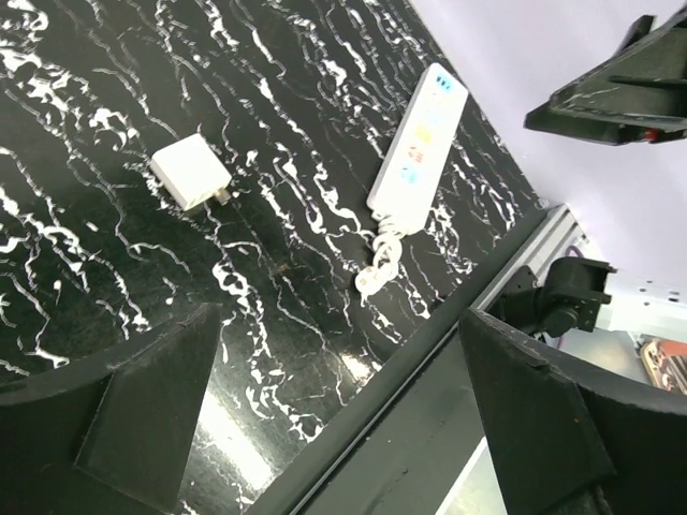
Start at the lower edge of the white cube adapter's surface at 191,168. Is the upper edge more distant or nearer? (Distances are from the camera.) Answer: More distant.
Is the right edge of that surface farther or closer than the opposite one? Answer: Farther.
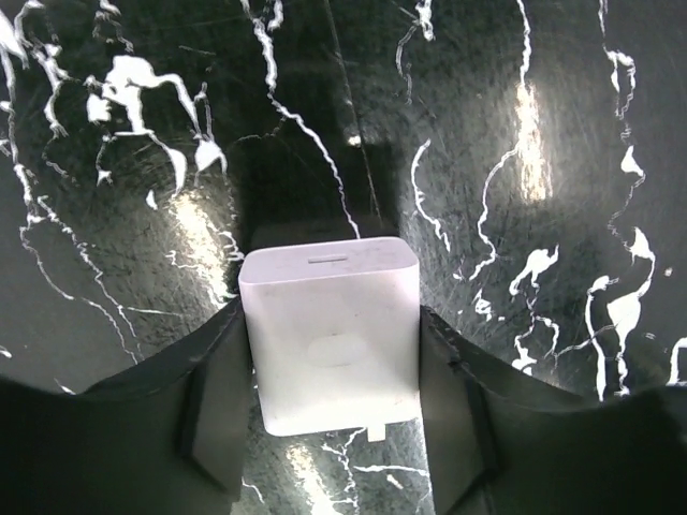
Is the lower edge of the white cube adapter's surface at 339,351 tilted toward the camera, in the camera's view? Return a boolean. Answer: False
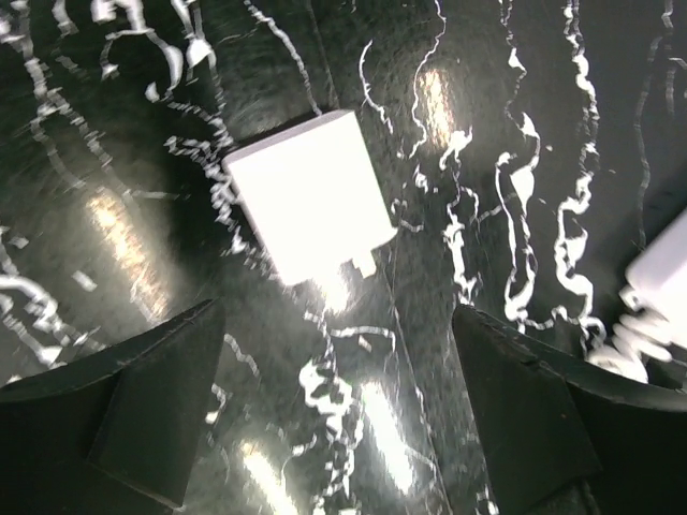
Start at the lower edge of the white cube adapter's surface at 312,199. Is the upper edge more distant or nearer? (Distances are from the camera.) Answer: Nearer.
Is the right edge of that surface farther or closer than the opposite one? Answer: Farther.
